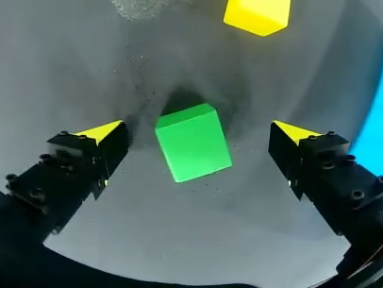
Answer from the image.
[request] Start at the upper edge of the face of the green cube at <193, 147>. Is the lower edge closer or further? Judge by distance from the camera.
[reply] further
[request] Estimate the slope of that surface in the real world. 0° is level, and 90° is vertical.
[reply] 2°
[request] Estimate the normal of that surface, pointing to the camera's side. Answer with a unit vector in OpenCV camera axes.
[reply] x=0.08, y=0.35, z=-0.93
